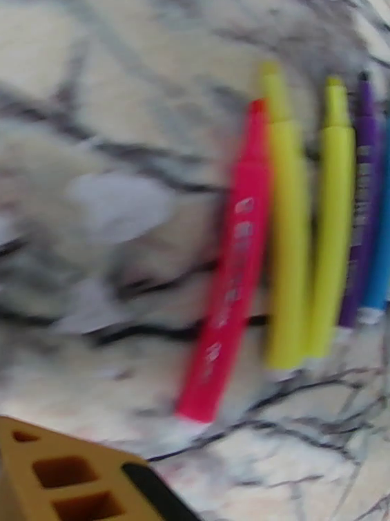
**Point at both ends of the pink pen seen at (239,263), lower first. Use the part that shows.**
(191,421) and (257,99)

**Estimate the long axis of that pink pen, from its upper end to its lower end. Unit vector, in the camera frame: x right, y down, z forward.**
x=-0.20, y=0.98, z=-0.05

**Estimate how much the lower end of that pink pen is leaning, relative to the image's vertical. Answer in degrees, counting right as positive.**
-12

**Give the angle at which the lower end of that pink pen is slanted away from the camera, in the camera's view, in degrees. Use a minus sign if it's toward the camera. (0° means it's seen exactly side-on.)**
-4

